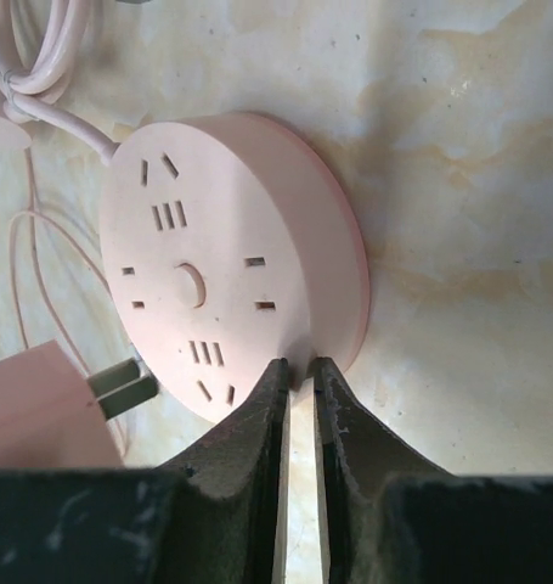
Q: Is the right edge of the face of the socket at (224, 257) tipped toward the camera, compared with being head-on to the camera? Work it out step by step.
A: Normal (right, down, forward): [-0.67, 0.30, -0.68]
Result: Yes
